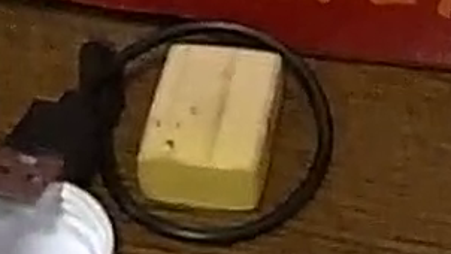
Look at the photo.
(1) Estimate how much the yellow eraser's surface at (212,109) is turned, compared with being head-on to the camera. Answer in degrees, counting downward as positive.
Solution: -45
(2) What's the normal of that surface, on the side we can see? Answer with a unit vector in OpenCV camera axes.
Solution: [-0.07, -0.69, -0.72]
